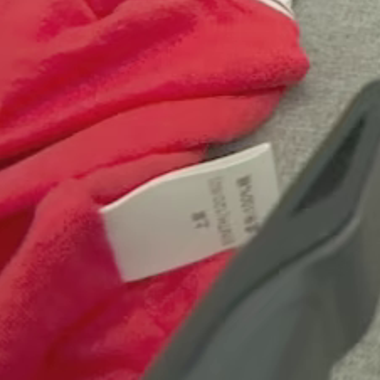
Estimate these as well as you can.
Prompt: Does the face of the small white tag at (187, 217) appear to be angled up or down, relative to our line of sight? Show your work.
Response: Normal (right, down, forward): x=0.29, y=0.68, z=-0.67
Result: Down

